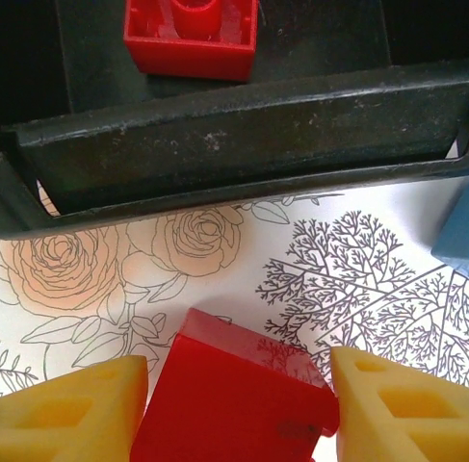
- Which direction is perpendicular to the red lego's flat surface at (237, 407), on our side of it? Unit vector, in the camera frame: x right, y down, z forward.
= [0.03, 0.02, -1.00]
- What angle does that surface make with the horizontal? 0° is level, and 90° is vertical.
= 0 deg
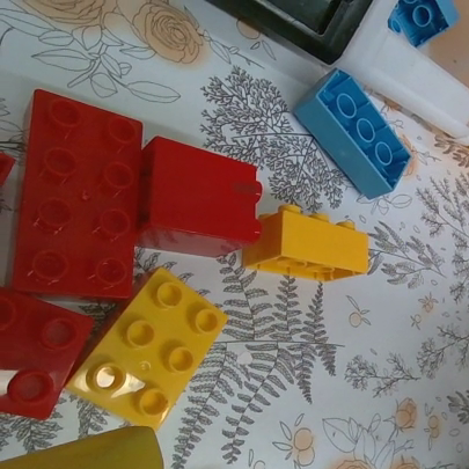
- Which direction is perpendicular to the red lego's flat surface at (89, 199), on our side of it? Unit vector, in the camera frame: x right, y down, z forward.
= [0.45, -0.22, -0.86]
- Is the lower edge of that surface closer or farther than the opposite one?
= closer
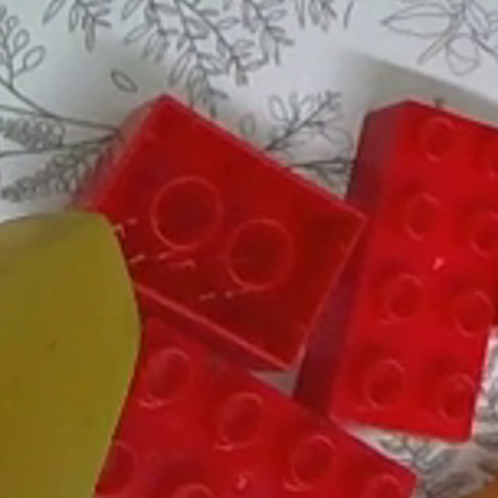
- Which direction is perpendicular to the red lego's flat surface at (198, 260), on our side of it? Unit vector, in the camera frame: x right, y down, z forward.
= [0.34, -0.04, -0.94]
